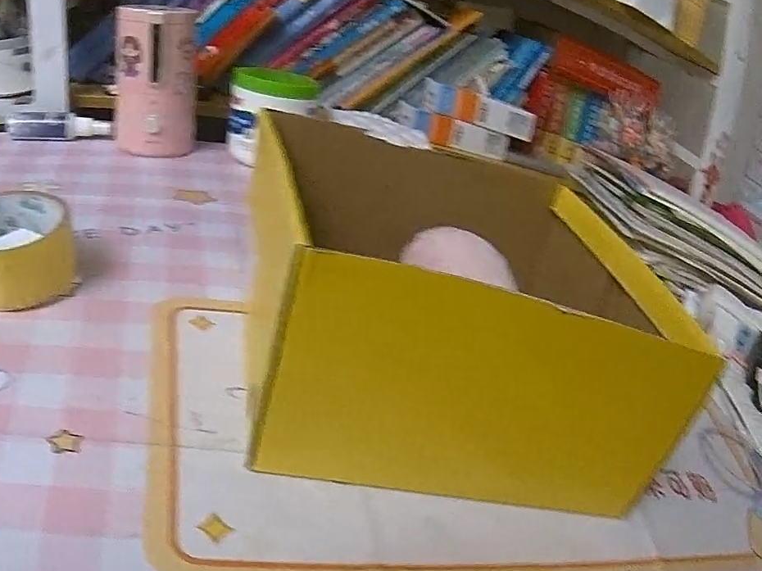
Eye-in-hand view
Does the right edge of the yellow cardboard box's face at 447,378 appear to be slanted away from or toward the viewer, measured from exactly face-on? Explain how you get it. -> Normal (right, down, forward): x=0.18, y=0.51, z=-0.84
Result: away from the viewer
